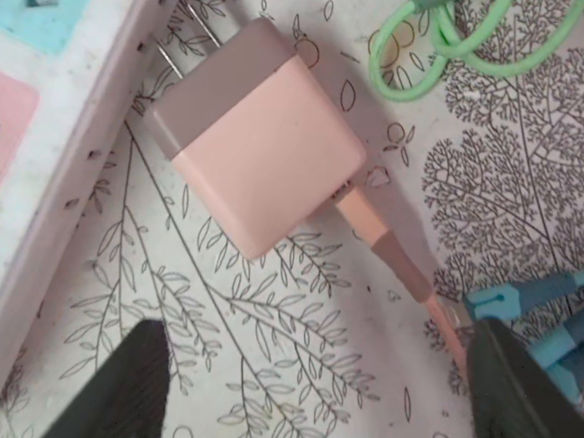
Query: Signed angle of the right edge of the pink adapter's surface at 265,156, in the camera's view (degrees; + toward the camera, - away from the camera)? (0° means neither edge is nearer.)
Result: -1
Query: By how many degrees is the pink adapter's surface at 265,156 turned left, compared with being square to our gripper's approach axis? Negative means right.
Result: -6
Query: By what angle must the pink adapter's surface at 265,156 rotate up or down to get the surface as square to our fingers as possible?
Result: Turn it 31 degrees down
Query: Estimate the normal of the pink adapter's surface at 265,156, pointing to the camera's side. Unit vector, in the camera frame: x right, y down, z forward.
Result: [0.06, 0.20, -0.98]
